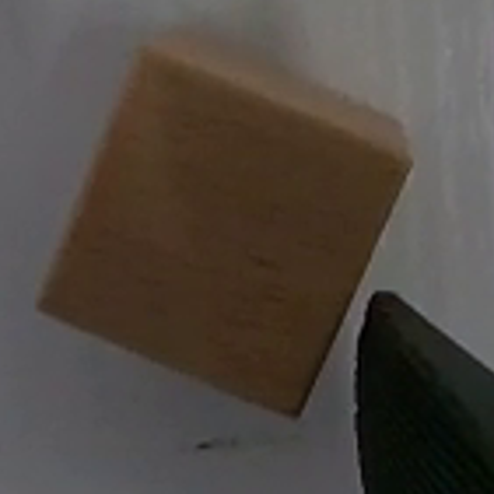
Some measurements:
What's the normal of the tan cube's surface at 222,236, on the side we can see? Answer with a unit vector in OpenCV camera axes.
[-0.09, 0.23, -0.97]

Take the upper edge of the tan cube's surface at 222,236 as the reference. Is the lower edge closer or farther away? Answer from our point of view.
farther away

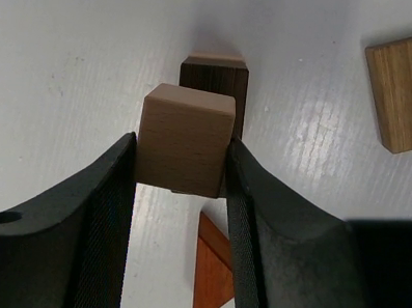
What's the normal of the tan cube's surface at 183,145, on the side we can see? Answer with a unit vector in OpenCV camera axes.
[-0.02, 0.27, -0.96]

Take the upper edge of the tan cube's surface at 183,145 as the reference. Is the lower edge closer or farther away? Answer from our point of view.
farther away

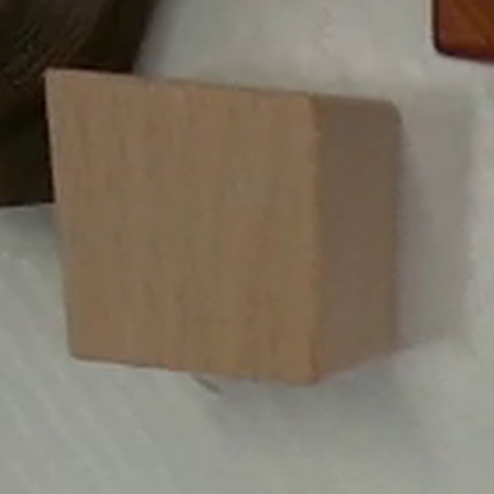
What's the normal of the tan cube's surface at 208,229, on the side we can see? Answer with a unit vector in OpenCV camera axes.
[-0.37, 0.08, -0.93]

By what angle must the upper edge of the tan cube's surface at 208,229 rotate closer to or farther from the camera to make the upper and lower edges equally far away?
turn it 4 degrees farther from the camera

